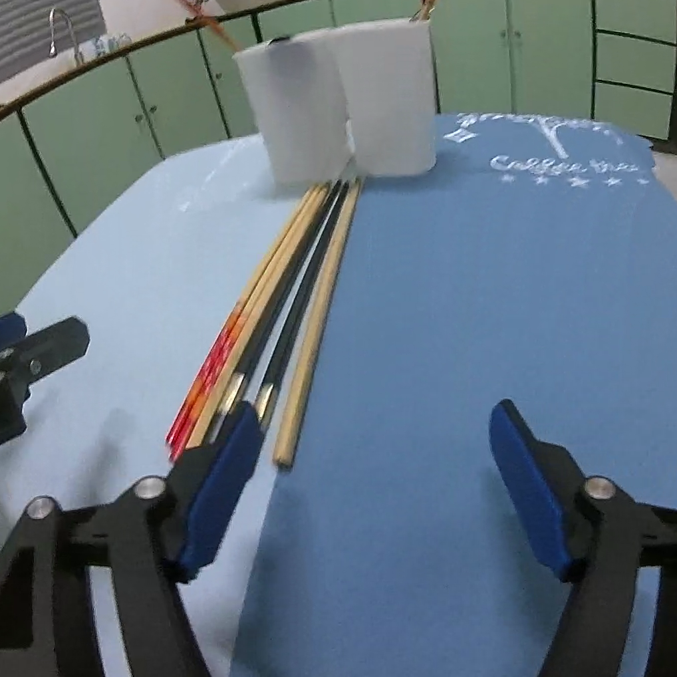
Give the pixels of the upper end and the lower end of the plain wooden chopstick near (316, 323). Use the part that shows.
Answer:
(356, 179) and (281, 467)
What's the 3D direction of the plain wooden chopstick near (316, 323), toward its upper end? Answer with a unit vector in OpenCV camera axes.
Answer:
(0.15, -0.73, 0.67)
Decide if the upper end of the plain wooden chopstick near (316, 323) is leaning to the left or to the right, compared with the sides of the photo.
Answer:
To the right
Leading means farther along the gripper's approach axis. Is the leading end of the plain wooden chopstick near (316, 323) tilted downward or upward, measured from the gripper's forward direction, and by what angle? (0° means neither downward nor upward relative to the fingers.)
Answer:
28 degrees upward
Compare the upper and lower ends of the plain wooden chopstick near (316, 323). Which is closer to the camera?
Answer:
The lower end
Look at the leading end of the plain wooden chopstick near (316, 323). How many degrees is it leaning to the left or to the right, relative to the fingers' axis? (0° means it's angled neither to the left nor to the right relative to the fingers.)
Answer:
5 degrees to the right
